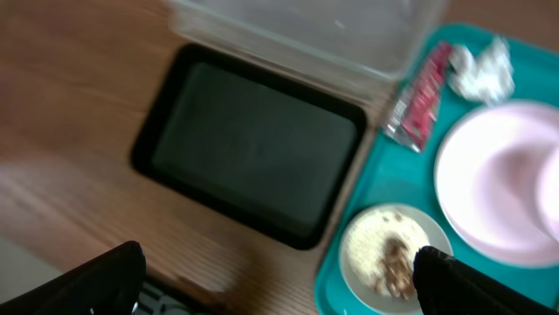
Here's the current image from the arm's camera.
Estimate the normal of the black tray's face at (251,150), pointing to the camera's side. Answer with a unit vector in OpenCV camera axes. [-0.13, -0.08, -0.99]
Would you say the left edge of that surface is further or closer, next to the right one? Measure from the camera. Further
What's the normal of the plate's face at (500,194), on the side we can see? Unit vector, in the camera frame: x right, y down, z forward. [-0.13, -0.10, -0.99]
